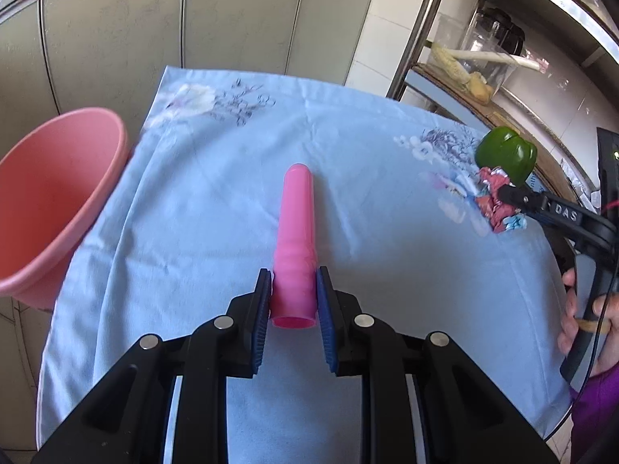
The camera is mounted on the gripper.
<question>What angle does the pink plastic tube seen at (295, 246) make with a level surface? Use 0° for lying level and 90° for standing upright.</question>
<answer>5 deg.</answer>
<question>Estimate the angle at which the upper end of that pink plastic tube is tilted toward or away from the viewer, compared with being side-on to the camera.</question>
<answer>41 deg away.</answer>
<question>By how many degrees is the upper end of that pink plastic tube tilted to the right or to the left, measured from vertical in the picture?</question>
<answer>3 deg right.</answer>
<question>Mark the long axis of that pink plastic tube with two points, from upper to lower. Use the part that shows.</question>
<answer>(299, 163) and (291, 328)</answer>
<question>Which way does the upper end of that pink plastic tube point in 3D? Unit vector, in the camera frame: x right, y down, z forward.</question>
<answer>(0.00, -0.77, 0.63)</answer>
